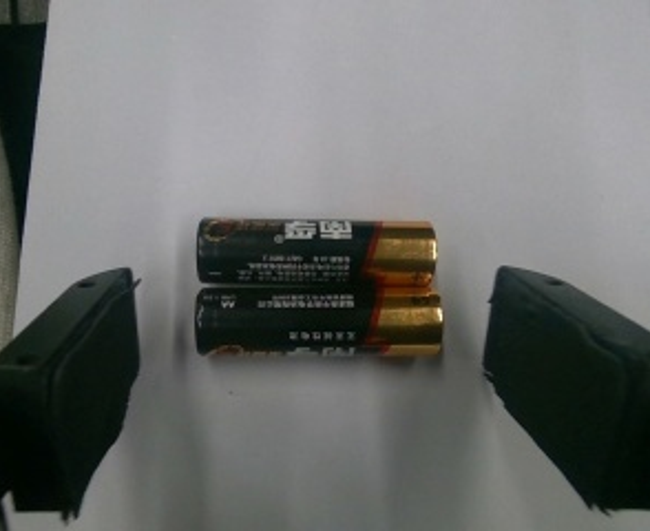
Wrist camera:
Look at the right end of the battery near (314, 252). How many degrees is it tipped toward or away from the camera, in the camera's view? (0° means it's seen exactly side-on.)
Away by 4 deg.
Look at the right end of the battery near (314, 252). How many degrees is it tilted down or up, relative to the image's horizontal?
Down by 1 deg.
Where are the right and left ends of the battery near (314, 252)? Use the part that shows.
(436, 254) and (197, 251)
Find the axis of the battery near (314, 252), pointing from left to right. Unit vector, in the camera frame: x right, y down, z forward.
[1.00, 0.01, 0.09]
